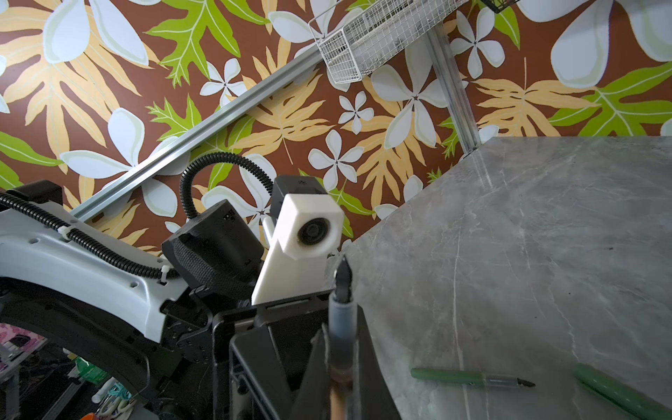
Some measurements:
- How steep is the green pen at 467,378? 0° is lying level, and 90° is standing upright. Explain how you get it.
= Ends: right 535,384; left 410,372
Axis, left to right (right, down, forward): [0.82, -0.24, -0.52]
Up: [-0.53, -0.78, -0.35]
Result: 4°
